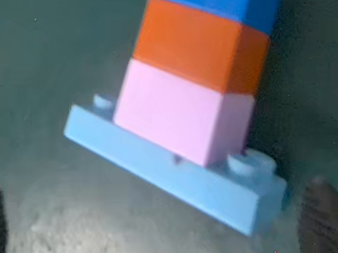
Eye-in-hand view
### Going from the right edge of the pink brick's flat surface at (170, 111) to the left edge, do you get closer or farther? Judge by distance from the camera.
farther

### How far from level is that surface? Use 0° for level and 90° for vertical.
1 degree

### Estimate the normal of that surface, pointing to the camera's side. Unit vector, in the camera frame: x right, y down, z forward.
[-0.38, 0.00, -0.93]

